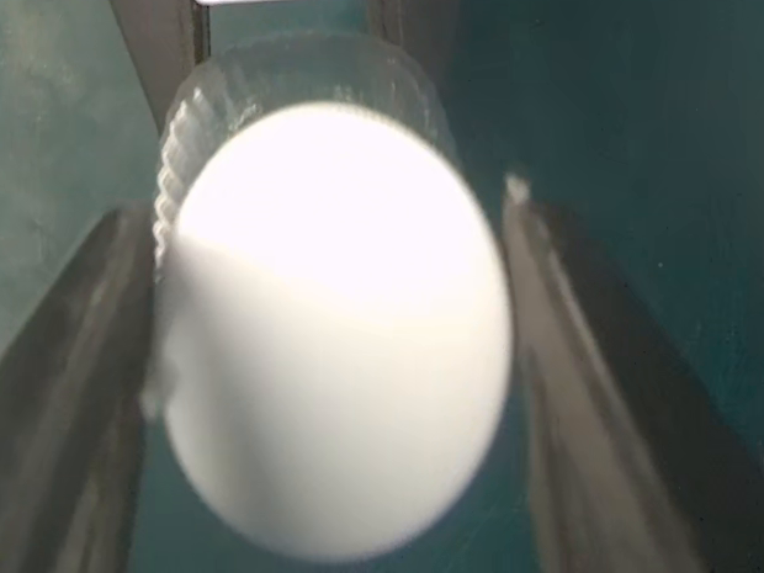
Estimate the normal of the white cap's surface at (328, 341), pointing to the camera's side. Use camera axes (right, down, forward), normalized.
(0.07, 0.40, -0.91)
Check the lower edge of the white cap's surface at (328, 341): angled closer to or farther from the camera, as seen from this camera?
farther from the camera
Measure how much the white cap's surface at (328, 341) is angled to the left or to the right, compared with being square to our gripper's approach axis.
0 degrees
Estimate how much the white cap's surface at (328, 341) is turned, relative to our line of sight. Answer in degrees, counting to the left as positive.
-1
